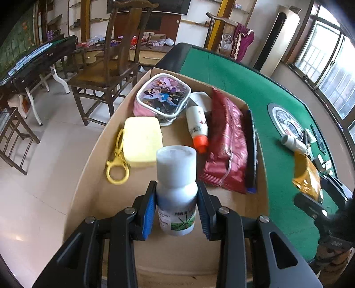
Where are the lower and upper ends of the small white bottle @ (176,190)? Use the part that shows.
(175,235) and (177,145)
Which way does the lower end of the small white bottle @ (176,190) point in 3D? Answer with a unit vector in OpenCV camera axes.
(-0.02, 0.99, 0.14)
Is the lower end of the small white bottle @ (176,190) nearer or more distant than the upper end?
more distant
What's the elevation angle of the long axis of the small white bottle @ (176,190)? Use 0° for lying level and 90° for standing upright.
41 degrees
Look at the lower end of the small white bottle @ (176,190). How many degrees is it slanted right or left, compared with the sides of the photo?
left by 1 degree
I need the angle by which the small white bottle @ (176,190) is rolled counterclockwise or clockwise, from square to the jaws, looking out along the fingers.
clockwise by 1 degree
